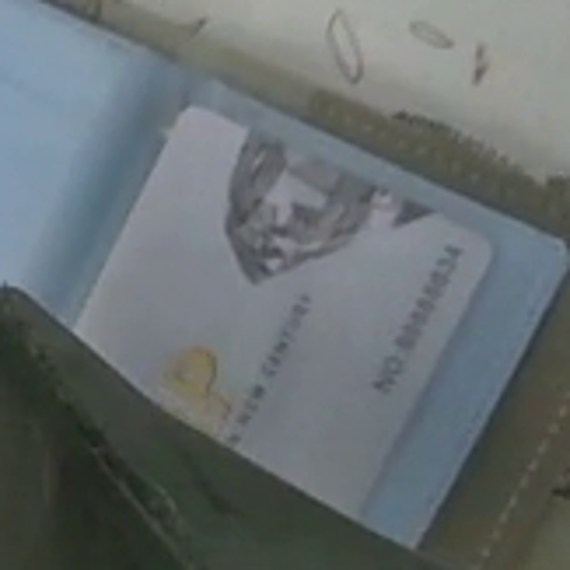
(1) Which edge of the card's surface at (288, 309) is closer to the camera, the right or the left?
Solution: Right.
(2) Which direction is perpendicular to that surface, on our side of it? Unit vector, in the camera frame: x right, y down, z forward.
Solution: [-0.24, -0.08, -0.97]
